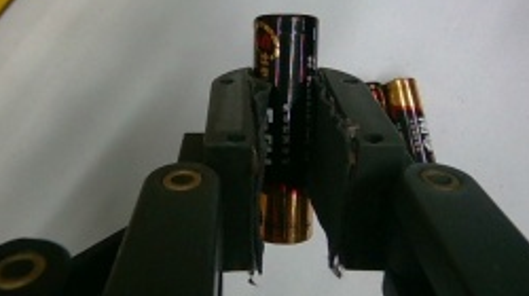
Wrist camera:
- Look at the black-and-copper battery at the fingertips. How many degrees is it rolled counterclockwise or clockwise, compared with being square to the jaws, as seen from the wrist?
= Clockwise by 1°
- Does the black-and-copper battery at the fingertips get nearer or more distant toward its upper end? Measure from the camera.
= Nearer
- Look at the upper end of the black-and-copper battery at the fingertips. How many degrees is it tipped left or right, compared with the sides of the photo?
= Right by 2°
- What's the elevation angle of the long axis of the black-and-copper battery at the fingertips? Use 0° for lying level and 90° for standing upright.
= 23°
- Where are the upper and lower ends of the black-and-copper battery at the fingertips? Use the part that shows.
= column 292, row 15 and column 284, row 242
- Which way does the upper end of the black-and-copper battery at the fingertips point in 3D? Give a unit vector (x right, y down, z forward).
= (0.03, -0.96, -0.26)
